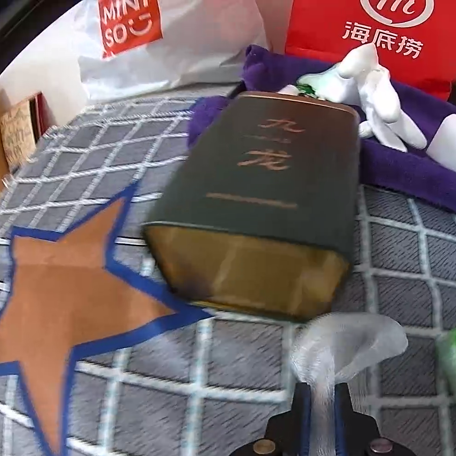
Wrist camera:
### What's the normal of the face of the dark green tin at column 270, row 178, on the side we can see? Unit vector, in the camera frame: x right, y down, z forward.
x=-0.08, y=-0.65, z=-0.76

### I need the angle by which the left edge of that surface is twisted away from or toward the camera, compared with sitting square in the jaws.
Toward the camera by 10°.

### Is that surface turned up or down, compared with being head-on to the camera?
Up.

